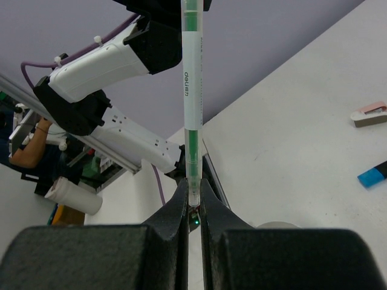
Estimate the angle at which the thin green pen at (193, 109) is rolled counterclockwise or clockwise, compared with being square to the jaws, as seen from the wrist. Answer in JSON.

{"direction": "counterclockwise", "degrees": 1}

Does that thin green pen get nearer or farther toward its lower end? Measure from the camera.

farther

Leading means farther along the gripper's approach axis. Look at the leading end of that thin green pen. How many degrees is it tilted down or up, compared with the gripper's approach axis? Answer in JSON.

{"direction": "up", "degrees": 63}

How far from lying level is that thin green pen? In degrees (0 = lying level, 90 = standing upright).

48 degrees

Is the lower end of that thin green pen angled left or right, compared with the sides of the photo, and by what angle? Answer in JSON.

{"direction": "right", "degrees": 1}

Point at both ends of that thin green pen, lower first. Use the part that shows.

(195, 206) and (190, 0)

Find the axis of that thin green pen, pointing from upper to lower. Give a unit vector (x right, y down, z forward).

[0.02, 0.93, 0.38]

